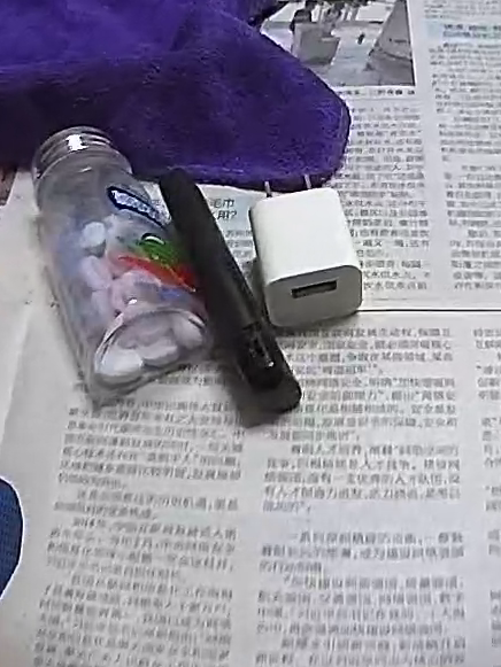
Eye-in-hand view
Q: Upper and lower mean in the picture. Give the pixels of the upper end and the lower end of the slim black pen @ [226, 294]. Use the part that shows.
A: [175, 170] and [279, 416]
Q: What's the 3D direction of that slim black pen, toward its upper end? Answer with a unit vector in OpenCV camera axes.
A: x=-0.35, y=-0.81, z=0.47
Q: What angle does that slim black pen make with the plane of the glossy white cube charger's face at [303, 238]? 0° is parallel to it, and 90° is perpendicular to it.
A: 1°
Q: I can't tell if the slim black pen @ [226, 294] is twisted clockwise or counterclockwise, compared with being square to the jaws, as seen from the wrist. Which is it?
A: Counterclockwise
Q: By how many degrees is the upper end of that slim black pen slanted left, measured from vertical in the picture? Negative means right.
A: 23
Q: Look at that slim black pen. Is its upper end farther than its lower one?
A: Yes
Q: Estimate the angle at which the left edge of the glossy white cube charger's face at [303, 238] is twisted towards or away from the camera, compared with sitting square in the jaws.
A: 3° away
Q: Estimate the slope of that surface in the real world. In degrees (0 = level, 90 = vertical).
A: 1°
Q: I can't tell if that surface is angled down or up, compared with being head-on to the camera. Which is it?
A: Up
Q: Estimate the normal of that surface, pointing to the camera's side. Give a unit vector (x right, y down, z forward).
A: x=-0.14, y=-0.48, z=-0.87
